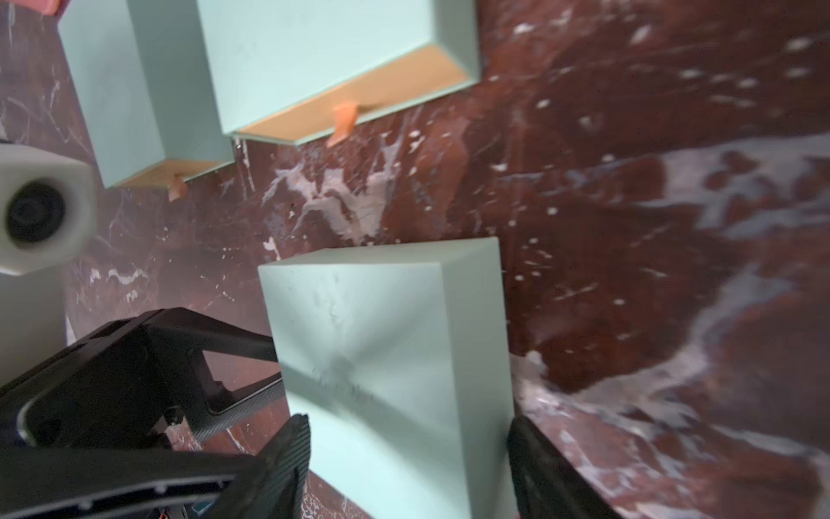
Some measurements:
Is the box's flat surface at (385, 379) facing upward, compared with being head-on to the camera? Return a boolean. false
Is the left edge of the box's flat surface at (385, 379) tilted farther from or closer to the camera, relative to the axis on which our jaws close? farther
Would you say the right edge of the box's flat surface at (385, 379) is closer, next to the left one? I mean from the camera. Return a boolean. true
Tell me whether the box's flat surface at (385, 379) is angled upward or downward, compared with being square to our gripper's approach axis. up
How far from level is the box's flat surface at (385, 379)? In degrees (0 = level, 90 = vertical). 7°
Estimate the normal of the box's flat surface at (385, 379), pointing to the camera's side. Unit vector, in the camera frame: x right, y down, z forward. x=-0.57, y=0.20, z=-0.79
